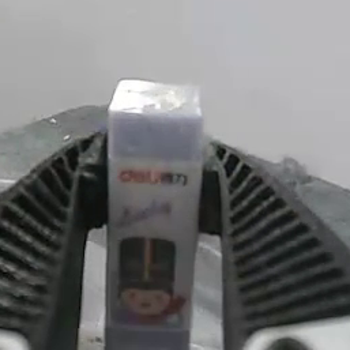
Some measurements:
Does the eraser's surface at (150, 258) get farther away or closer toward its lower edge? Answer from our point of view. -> Farther away
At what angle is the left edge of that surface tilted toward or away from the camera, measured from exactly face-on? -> Away by 3°
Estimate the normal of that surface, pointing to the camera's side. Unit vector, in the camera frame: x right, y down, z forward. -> (-0.01, 0.53, -0.85)
